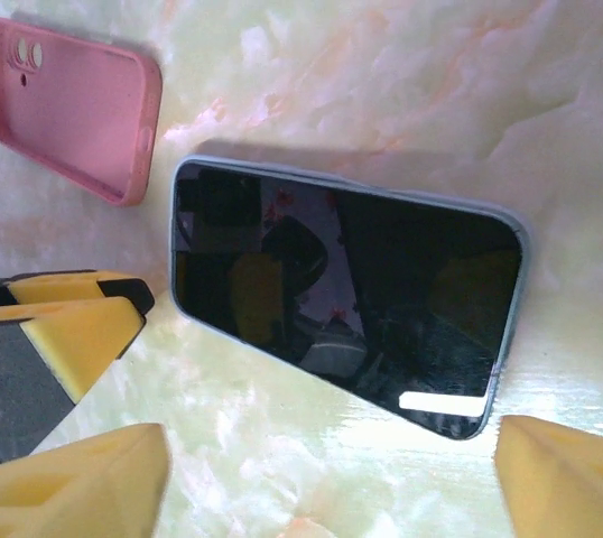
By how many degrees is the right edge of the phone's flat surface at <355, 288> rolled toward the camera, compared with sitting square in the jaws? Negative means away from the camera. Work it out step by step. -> Normal (right, down, forward): x=-0.56, y=0.16, z=-0.81
Line between the fingertips: x=1.00, y=-0.03, z=-0.06
Result: 31
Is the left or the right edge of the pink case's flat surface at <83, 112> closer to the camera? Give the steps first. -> Normal (right, down, forward): x=-0.57, y=0.13, z=-0.81
Result: The right edge.
